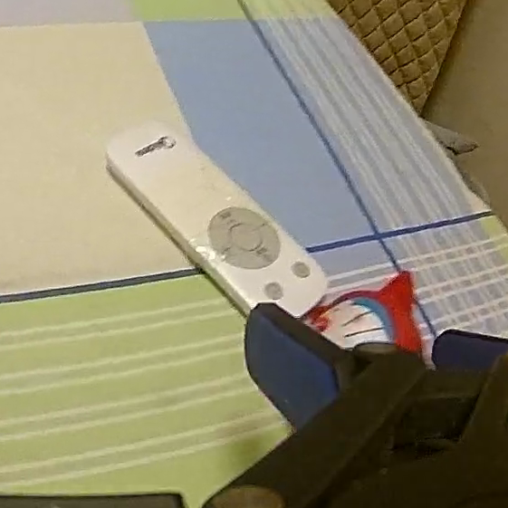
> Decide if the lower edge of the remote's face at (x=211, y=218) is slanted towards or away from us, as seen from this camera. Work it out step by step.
Normal (right, down, forward): x=0.27, y=-0.56, z=-0.78
Result: Towards us.
